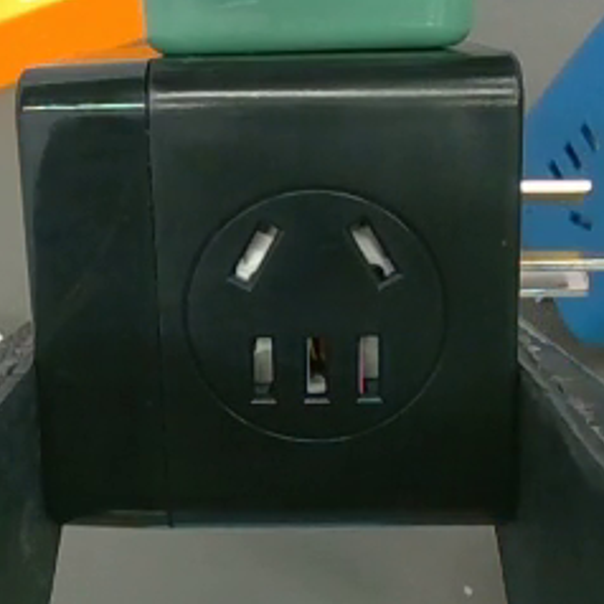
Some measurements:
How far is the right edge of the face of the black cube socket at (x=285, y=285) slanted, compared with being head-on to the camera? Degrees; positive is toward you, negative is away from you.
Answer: 1
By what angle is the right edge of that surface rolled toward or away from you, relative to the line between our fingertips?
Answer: 1° toward
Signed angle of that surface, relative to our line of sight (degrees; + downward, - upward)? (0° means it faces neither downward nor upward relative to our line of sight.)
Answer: 12
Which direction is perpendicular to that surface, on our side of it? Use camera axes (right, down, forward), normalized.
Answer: [0.00, 0.23, -0.97]
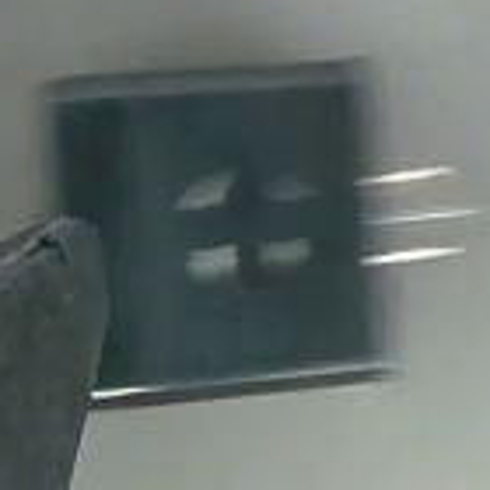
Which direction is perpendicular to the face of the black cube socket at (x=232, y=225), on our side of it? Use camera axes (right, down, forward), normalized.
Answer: [0.05, -0.03, -1.00]
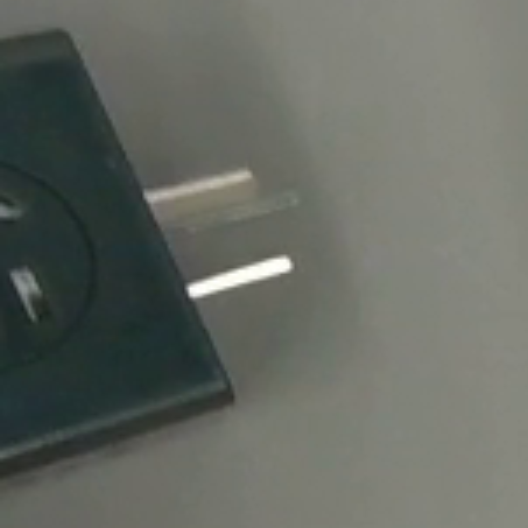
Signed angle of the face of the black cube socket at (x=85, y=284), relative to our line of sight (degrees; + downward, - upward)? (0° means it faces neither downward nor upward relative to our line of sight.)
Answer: -8
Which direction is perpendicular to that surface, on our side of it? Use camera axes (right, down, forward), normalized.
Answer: [0.06, -0.16, -0.99]
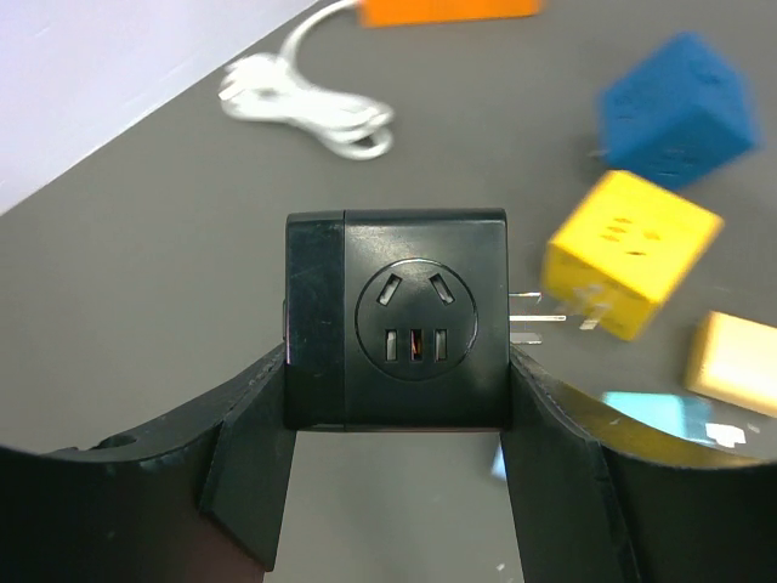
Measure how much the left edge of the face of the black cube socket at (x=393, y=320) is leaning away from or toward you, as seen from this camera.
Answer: 3° away
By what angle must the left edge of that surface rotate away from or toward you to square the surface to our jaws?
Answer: turn it 2° toward me
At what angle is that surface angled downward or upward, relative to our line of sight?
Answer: 0°
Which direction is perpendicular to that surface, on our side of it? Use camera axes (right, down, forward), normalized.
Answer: [-0.06, -0.06, -1.00]
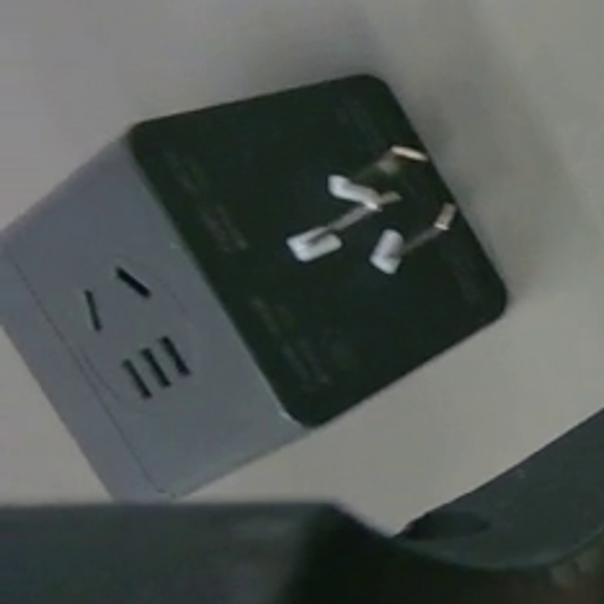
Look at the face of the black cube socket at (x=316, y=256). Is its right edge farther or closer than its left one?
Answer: farther
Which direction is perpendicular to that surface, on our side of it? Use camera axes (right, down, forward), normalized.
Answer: [0.48, -0.30, -0.82]
